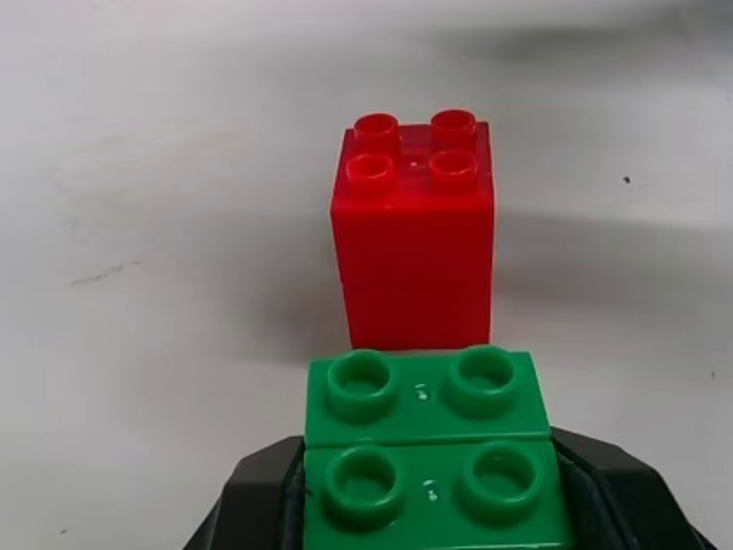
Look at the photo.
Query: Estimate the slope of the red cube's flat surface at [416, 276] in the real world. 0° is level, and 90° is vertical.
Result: 87°.
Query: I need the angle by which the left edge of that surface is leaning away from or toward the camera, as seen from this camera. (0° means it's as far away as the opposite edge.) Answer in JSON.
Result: {"direction": "away", "degrees": 3}
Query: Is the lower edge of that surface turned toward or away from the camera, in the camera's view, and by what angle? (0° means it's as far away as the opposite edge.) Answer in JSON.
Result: {"direction": "away", "degrees": 35}
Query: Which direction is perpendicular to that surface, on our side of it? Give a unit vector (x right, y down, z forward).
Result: x=-0.10, y=0.58, z=-0.81
